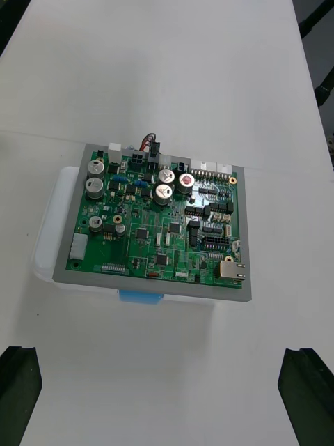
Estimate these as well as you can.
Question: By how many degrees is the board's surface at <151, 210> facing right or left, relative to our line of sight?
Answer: 6° right

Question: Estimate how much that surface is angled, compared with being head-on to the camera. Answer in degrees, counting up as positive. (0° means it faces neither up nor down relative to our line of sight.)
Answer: 26

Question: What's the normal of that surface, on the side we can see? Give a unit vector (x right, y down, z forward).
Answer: x=0.15, y=-0.40, z=-0.90

